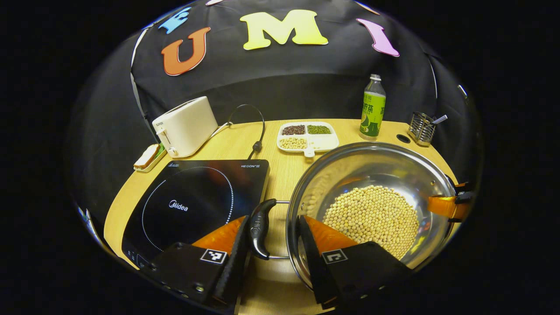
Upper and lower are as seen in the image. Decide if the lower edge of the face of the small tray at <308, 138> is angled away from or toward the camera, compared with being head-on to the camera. Toward.
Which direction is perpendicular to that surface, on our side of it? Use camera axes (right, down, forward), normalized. x=-0.17, y=-0.76, z=-0.63
